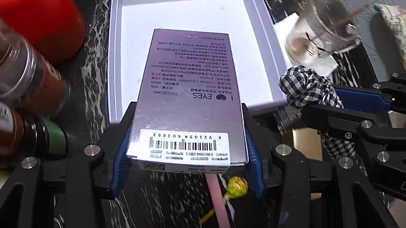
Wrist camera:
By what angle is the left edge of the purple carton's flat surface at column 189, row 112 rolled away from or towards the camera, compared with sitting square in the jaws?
2 degrees towards the camera.

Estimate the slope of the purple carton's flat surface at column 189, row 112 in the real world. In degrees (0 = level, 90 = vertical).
20 degrees.

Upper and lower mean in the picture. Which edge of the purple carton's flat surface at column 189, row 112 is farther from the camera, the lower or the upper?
The upper edge.

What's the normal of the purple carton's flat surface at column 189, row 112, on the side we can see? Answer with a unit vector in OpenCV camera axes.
x=0.10, y=-0.51, z=-0.85

